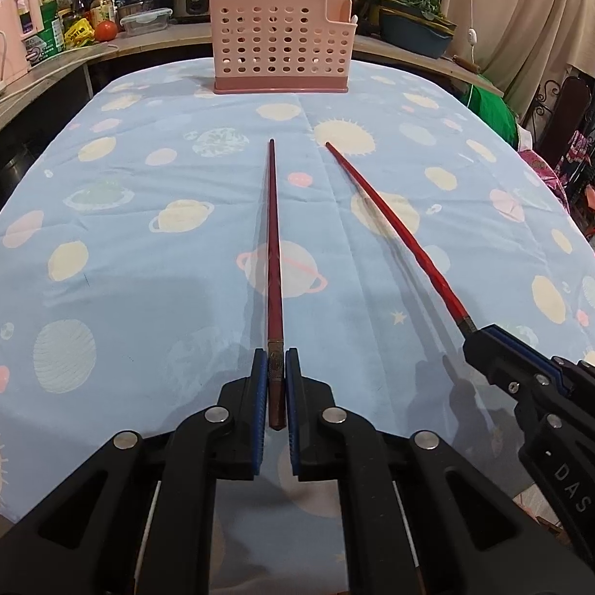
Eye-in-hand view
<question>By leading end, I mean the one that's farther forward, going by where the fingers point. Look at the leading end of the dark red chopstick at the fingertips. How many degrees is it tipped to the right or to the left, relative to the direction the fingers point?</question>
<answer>1° left</answer>
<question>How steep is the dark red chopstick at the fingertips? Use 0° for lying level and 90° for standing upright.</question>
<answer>6°</answer>
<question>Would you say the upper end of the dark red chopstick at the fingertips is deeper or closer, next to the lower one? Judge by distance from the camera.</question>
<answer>deeper</answer>
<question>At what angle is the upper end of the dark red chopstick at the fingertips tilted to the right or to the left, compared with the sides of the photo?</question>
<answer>1° left</answer>
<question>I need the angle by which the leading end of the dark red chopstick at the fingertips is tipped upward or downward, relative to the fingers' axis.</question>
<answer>35° up</answer>
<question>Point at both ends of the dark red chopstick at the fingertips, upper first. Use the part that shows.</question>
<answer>(271, 139) and (277, 430)</answer>
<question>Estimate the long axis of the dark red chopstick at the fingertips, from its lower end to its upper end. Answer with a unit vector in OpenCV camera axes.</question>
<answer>x=-0.06, y=-0.81, z=0.59</answer>
